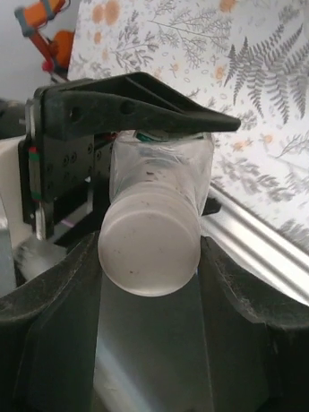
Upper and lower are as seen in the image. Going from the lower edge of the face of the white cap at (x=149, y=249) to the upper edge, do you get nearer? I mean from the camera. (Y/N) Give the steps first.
Normal (right, down, forward): x=-0.02, y=0.31, z=-0.95
Result: Y

